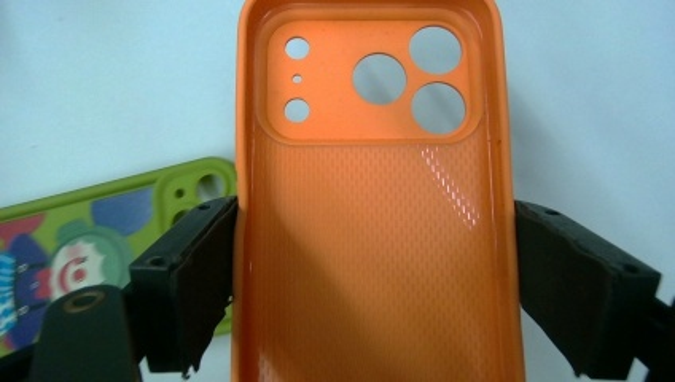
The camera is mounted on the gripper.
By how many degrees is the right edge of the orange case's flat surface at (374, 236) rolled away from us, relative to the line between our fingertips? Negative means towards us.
-1
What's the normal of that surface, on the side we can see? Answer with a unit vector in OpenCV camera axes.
x=-0.01, y=-0.12, z=-0.99
